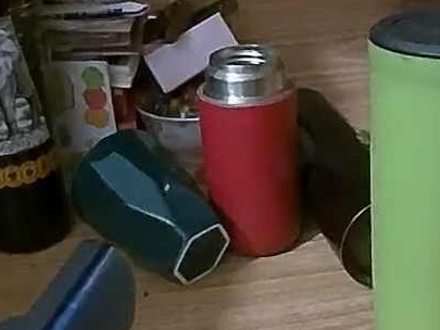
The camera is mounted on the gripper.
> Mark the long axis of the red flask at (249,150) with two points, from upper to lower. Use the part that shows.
(234,46) and (268,254)
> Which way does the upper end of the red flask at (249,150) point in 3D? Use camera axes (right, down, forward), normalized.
(-0.16, -0.91, -0.38)
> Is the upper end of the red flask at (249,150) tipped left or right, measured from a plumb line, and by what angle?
5 degrees left
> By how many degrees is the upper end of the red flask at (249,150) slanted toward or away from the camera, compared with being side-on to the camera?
22 degrees toward
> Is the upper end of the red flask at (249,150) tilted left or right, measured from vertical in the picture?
left
